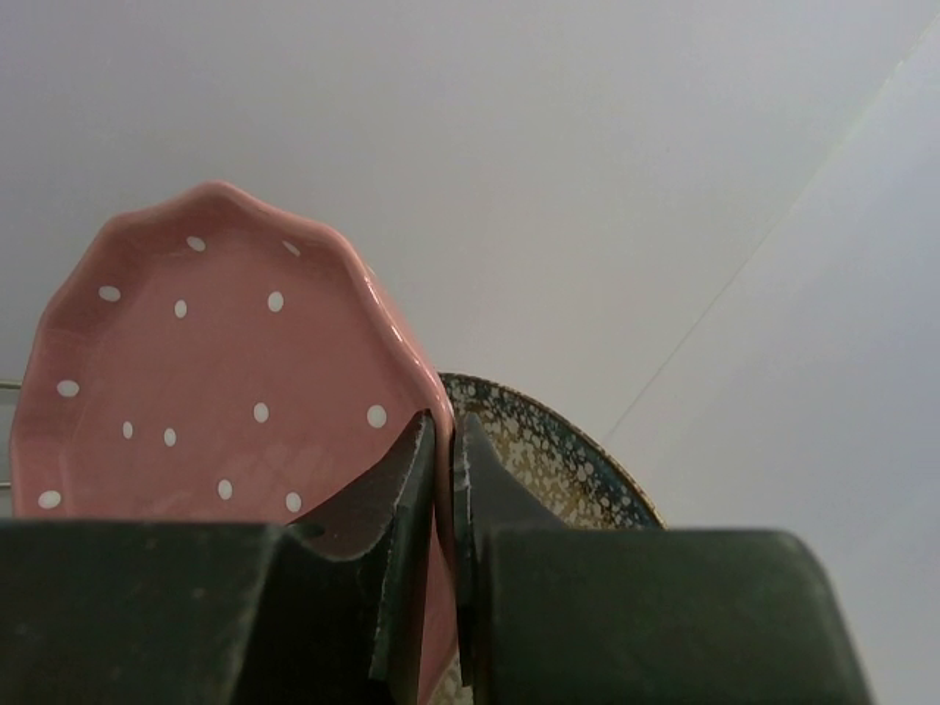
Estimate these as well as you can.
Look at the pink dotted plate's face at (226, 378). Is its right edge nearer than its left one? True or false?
True.

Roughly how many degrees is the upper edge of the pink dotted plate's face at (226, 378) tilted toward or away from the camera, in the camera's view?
0 deg.

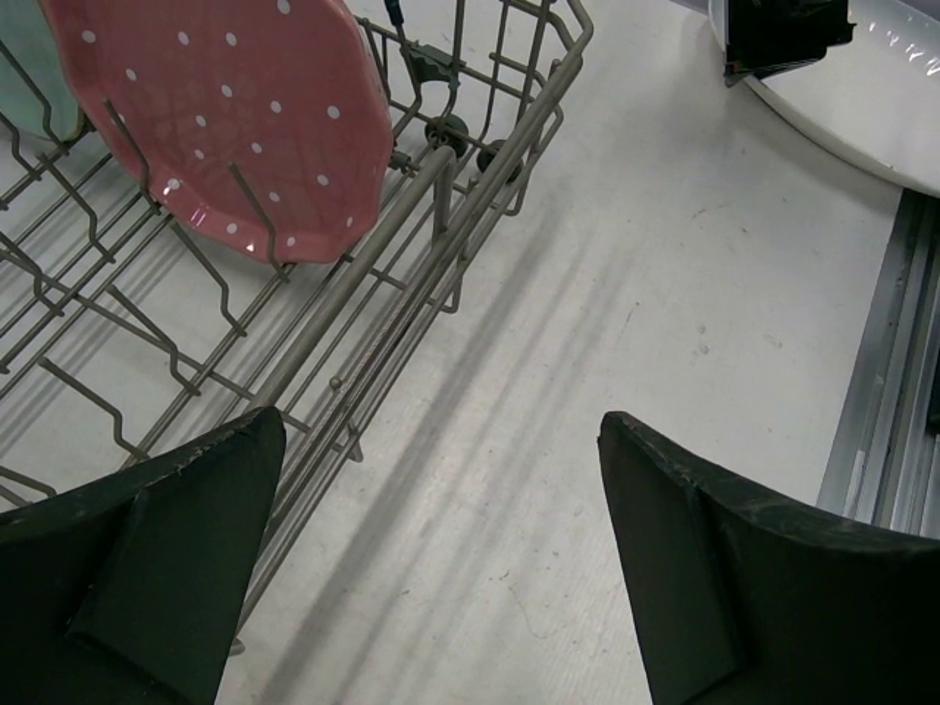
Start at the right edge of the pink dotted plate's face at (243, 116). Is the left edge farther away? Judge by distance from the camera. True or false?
True.

